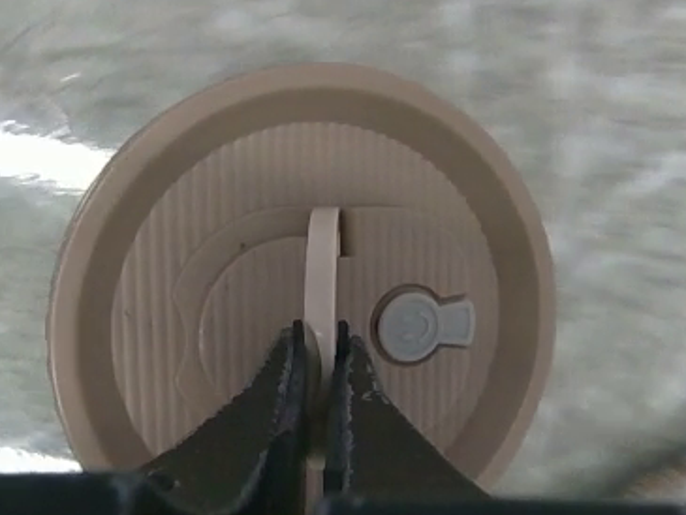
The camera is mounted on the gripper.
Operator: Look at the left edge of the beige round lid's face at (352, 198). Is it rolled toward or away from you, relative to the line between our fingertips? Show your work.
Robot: Normal (right, down, forward): [0.24, -0.02, -0.97]
Line between the fingertips: [1.00, 0.01, -0.03]
Result: toward
